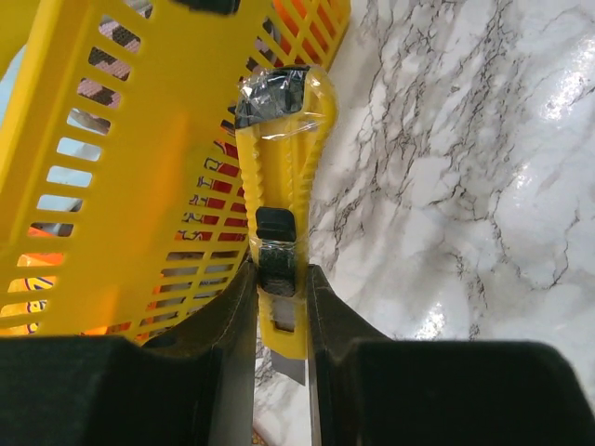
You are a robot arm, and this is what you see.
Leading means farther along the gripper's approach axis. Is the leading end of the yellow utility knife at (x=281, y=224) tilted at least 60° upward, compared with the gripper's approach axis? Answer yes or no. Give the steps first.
Ends: upper (x=279, y=64); lower (x=283, y=384)
Axis, lower to upper (right, down, forward): x=0.01, y=-0.83, z=-0.55
Fingers: x=0.00, y=-0.76, z=0.65
Result: Yes.

